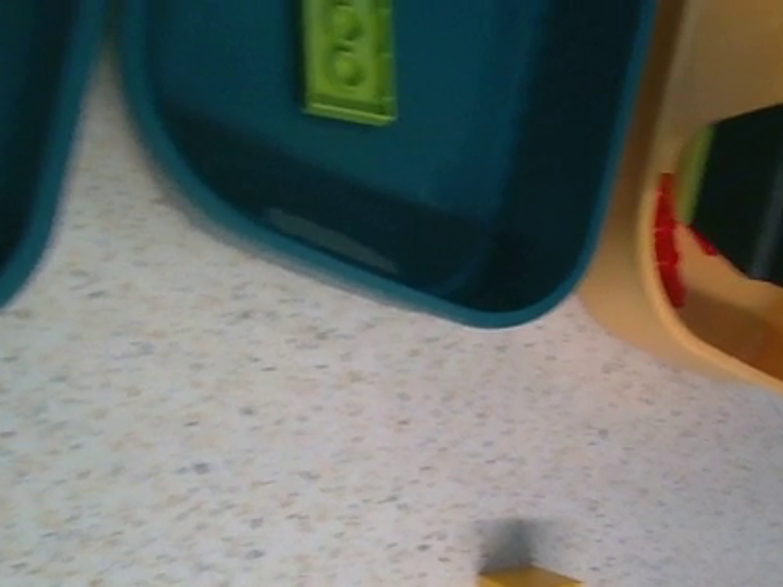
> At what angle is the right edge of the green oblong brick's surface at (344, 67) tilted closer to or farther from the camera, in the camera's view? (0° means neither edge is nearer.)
20 degrees farther from the camera
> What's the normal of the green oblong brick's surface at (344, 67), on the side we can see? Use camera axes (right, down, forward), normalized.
x=0.37, y=-0.06, z=-0.93
